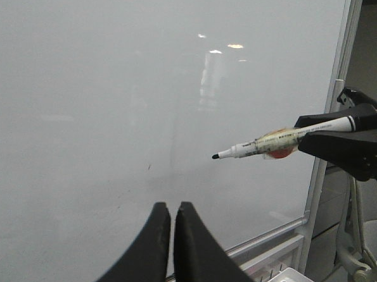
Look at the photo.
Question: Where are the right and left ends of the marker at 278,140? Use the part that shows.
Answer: 354,117 and 213,159

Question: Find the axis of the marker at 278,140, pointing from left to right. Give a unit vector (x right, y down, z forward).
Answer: (0.94, -0.30, -0.16)

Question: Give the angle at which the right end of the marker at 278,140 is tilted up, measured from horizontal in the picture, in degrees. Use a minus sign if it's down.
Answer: 17

